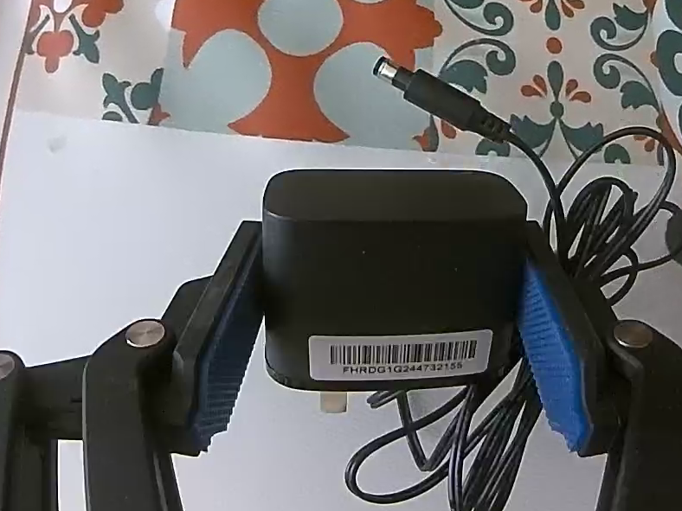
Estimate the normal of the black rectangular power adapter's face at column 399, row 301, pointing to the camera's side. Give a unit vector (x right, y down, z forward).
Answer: x=-0.03, y=0.19, z=-0.98
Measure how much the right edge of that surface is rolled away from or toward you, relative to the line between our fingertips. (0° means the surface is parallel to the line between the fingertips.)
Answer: 3 degrees away
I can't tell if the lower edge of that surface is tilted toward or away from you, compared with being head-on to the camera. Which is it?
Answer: away
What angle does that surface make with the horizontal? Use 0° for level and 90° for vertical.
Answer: 10 degrees
